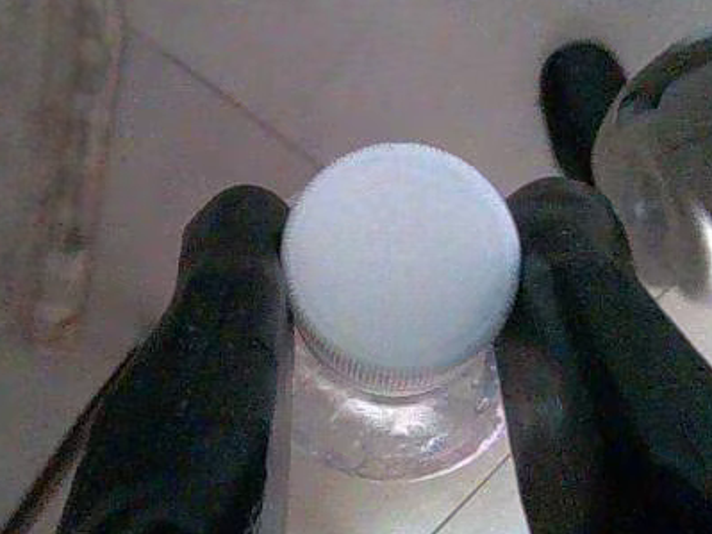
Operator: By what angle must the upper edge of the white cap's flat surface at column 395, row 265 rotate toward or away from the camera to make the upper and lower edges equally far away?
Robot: turn it toward the camera by 9°
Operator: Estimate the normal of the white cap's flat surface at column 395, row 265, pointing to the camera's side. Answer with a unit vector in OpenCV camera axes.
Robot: [-0.02, -0.16, -0.99]
